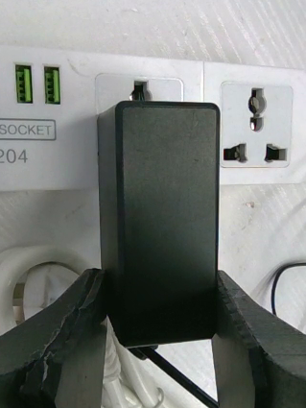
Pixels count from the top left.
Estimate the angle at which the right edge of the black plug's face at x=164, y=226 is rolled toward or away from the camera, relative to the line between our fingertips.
14° away
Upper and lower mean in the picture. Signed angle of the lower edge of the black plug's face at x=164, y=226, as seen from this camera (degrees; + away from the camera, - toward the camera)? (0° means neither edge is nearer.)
6
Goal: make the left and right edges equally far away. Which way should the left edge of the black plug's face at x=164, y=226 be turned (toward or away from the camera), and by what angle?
Turn it 12° away from the camera
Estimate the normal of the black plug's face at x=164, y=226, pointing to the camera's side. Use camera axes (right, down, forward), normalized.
x=0.19, y=0.05, z=-0.98
